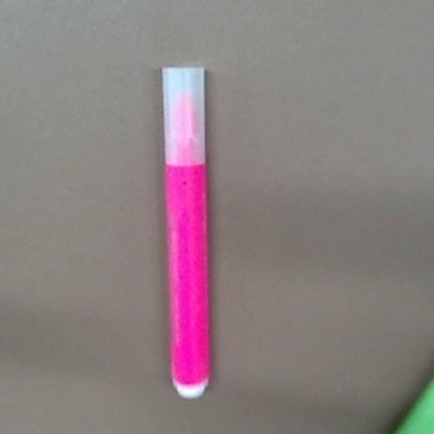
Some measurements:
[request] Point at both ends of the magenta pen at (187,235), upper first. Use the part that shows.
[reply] (183,67) and (190,397)
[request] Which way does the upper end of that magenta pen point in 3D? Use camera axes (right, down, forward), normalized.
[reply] [-0.01, -0.98, -0.22]
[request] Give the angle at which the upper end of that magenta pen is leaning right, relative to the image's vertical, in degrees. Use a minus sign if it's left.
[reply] -1
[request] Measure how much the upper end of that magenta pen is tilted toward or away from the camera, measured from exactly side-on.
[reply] 15° toward the camera.
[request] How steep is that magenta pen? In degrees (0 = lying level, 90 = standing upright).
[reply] 0°.
